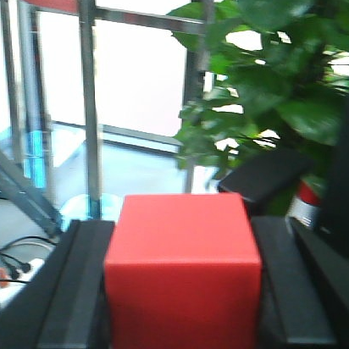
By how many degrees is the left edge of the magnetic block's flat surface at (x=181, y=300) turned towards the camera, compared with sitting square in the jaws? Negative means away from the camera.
-2
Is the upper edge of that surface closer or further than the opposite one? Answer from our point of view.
closer
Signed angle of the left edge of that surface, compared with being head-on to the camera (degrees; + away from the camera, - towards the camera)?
1
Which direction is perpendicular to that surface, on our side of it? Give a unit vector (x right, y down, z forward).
(-0.03, 0.42, -0.91)
